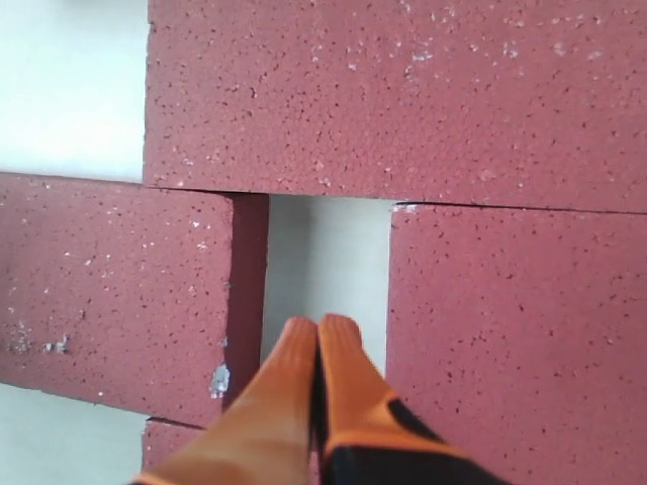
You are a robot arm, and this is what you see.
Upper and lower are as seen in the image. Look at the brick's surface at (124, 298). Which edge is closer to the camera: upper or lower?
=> the upper edge
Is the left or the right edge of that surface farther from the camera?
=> the left edge
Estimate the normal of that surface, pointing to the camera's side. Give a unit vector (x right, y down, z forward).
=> x=-0.25, y=0.09, z=-0.96
